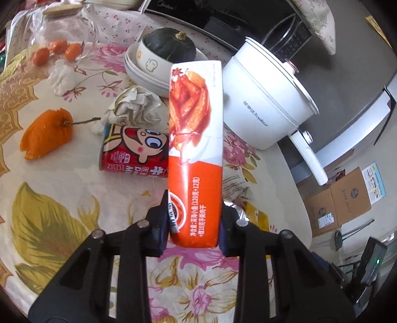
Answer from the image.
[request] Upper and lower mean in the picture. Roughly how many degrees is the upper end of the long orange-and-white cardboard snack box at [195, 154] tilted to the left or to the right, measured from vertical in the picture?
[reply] 1° left
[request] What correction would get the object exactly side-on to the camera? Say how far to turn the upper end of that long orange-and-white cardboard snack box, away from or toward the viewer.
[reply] turn it 2° away from the viewer
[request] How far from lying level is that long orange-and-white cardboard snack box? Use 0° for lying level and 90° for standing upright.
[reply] 30°
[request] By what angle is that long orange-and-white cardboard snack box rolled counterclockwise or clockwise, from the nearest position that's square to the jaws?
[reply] 1° CCW
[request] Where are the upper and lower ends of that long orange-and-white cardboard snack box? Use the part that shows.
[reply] [193, 60] and [196, 247]
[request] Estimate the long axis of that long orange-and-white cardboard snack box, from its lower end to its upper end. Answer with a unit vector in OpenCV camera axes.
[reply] [-0.01, -1.00, -0.07]
